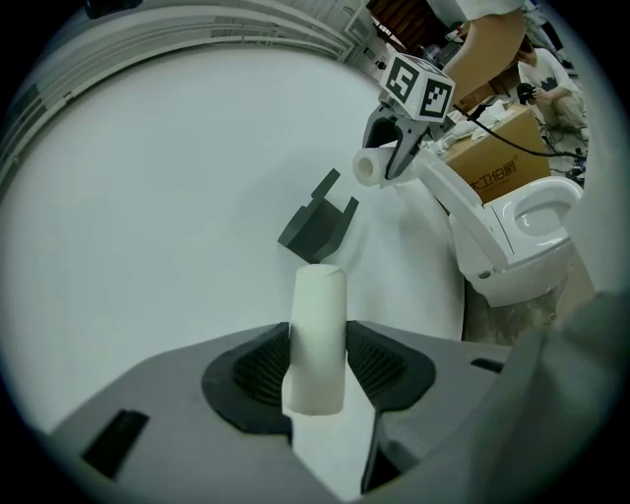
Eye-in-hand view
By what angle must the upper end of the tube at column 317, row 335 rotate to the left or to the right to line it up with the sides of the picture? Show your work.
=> Ends: upper column 319, row 264; lower column 314, row 416
Result: turn it 2 degrees left
